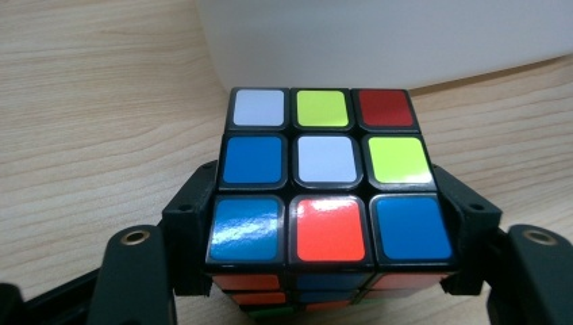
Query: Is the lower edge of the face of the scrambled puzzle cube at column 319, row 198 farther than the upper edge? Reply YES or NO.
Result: NO
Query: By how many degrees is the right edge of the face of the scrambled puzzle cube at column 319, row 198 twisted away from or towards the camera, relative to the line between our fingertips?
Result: 0 degrees
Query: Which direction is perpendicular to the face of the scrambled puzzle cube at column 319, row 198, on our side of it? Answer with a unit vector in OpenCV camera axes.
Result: [0.00, -0.57, -0.82]
